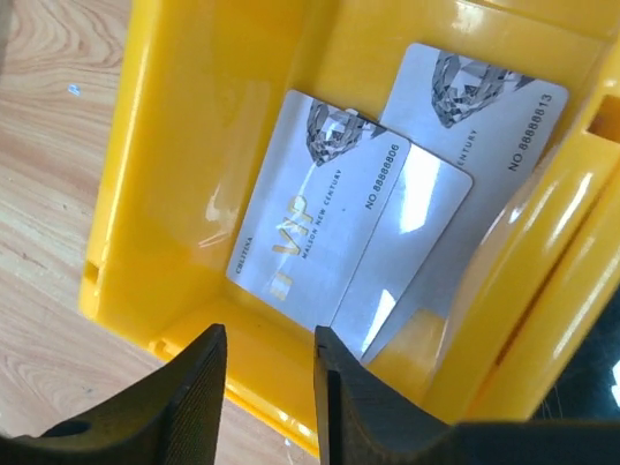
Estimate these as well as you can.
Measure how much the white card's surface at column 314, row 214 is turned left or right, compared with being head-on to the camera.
25° left.
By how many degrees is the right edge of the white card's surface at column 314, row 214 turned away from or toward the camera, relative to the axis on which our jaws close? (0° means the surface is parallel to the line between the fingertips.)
27° toward.
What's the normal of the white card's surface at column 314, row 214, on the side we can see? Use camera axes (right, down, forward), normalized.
x=-0.42, y=0.14, z=-0.89
